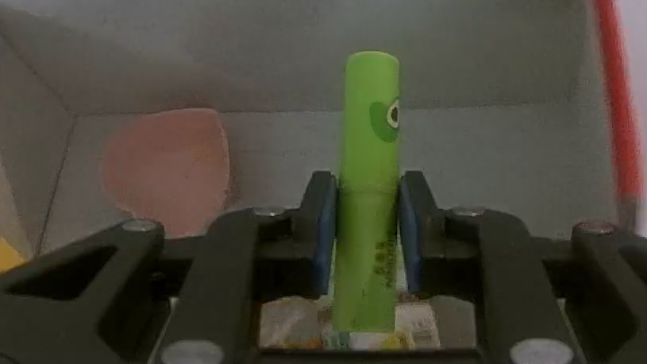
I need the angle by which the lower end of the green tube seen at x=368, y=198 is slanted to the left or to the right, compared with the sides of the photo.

2° left

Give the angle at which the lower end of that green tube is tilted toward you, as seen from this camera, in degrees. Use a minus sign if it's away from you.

8

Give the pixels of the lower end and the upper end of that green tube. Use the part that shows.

x=362, y=345 and x=374, y=50

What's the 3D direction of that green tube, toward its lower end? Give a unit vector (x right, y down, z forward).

[-0.06, 0.99, -0.15]

